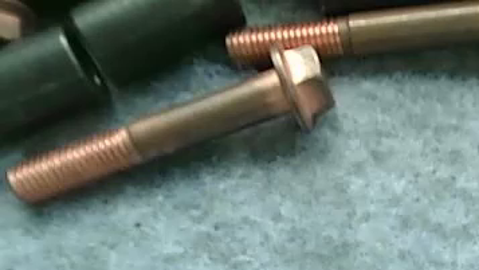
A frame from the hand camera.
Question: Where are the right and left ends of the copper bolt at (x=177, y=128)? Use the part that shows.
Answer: (x=324, y=73) and (x=12, y=191)

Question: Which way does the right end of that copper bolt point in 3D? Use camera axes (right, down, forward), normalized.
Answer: (0.91, -0.38, -0.19)

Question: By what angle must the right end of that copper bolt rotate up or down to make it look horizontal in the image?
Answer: Turn it down by 21°.

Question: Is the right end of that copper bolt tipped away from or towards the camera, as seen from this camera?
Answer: Towards.

